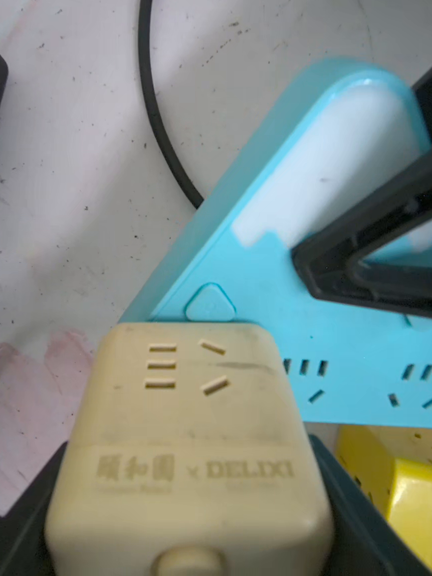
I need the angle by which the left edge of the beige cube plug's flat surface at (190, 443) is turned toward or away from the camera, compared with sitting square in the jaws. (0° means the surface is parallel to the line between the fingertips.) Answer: 1° toward
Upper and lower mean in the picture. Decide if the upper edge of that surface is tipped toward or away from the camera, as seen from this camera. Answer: away
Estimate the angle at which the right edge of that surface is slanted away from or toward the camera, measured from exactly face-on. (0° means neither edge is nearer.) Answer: 2° away
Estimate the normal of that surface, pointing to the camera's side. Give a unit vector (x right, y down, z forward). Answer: x=0.06, y=-0.85, z=-0.52
